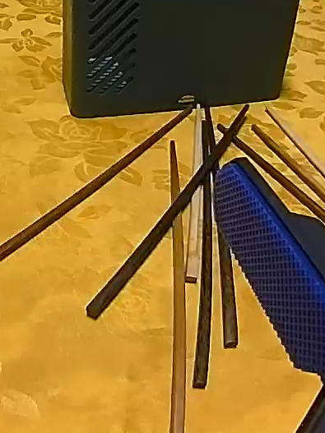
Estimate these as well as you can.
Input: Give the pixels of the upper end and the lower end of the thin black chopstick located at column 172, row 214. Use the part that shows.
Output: column 249, row 105 and column 87, row 315
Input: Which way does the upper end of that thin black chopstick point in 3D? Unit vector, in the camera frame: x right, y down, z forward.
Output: (0.47, -0.60, 0.65)
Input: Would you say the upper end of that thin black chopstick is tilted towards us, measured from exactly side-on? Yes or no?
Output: no
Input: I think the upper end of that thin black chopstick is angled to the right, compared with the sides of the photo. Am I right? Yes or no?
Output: yes
